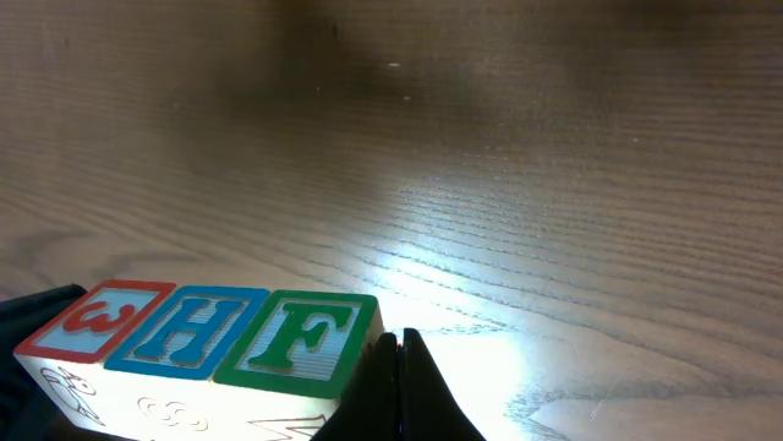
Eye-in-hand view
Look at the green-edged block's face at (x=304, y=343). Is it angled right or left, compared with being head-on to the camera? Left.
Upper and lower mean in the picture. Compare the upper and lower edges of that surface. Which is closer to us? Lower.
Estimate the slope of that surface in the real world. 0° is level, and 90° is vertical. 69°.
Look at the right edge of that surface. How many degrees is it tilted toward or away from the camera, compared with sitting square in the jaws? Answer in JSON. {"direction": "toward", "degrees": 6}
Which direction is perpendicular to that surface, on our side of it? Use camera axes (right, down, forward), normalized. (-0.10, -0.85, -0.53)
